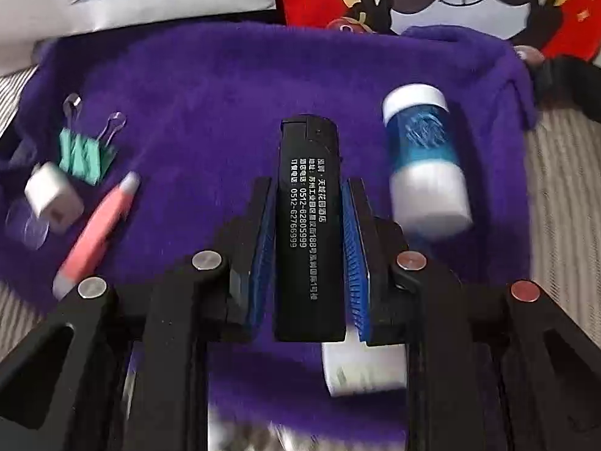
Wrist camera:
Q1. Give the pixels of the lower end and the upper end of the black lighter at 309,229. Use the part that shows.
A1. 314,342 and 304,115

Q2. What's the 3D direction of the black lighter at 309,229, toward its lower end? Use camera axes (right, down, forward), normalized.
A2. x=0.03, y=0.95, z=-0.32

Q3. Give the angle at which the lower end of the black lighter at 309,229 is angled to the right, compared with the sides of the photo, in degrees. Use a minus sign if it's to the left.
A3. 3

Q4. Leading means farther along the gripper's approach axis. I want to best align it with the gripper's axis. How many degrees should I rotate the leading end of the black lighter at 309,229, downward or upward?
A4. turn it down by 36 degrees

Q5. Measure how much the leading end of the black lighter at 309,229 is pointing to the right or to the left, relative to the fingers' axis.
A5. left by 3 degrees

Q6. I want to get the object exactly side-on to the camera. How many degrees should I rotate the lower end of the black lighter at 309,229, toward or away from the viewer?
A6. turn it away from the viewer by 20 degrees

